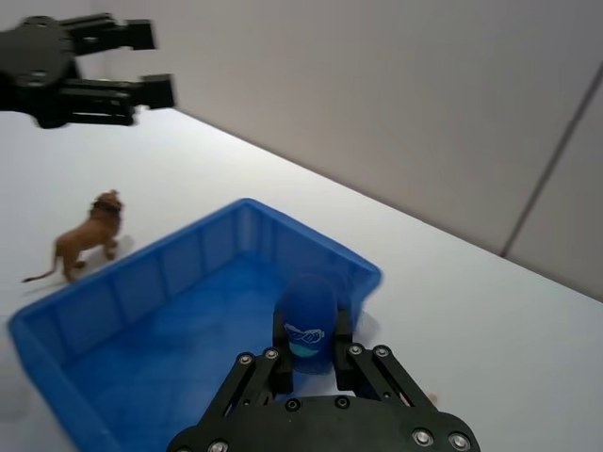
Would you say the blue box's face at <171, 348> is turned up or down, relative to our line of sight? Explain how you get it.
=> Normal (right, down, forward): x=0.10, y=-0.78, z=-0.62
Result: up
